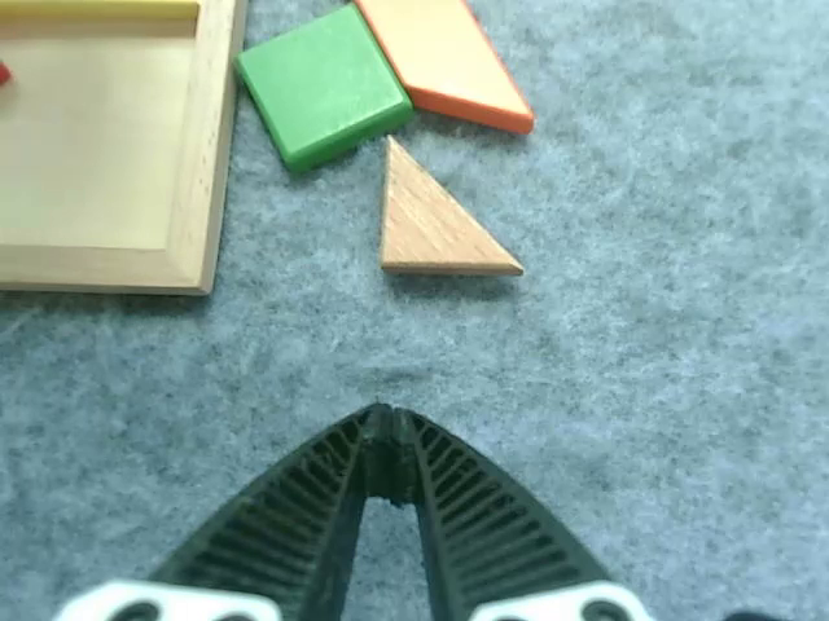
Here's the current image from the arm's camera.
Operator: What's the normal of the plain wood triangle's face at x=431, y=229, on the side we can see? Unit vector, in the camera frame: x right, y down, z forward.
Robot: (-0.05, -0.23, -0.97)
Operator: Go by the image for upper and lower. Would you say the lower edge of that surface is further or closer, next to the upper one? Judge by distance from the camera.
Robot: closer
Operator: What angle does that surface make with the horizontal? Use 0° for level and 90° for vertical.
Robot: 2 degrees
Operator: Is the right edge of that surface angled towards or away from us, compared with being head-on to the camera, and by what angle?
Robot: towards by 1 degree
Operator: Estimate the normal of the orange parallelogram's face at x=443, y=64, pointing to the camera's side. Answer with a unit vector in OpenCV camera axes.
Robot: (-0.03, -0.23, -0.97)
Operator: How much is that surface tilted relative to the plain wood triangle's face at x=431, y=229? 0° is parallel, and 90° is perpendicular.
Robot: 1 degree
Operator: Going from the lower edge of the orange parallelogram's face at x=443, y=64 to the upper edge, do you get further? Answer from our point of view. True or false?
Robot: true
